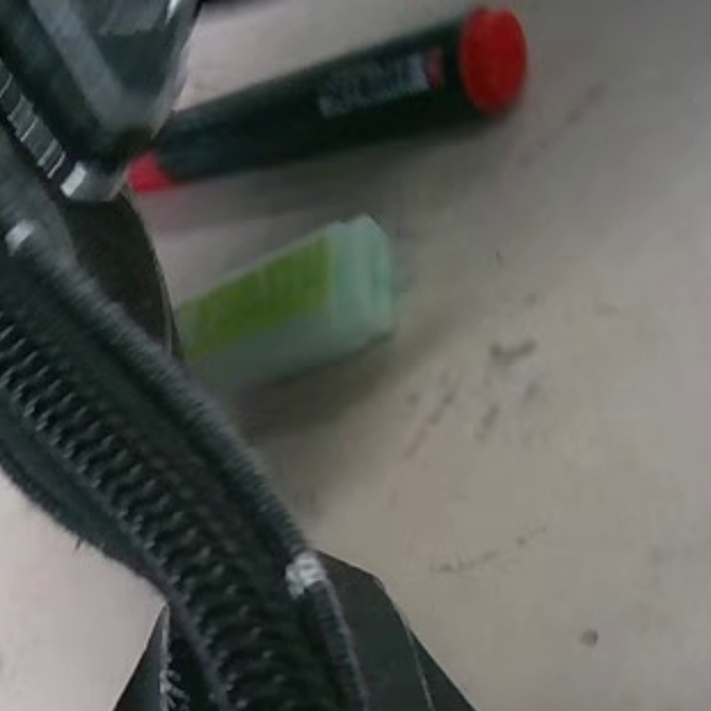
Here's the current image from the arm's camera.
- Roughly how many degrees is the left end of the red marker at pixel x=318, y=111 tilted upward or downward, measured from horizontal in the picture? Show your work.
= Ends: left x=128, y=168; right x=527, y=49
Result: 17° down
